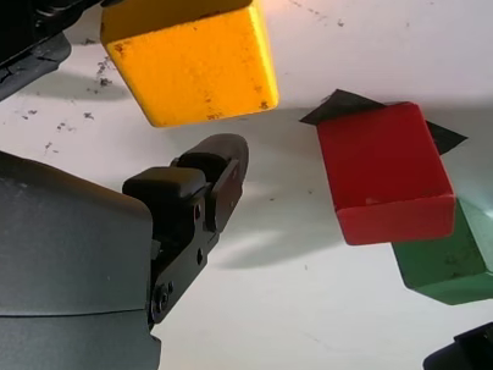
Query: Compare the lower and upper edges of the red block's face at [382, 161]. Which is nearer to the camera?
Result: lower
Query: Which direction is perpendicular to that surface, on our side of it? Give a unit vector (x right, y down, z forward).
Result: [-0.26, -0.43, -0.86]
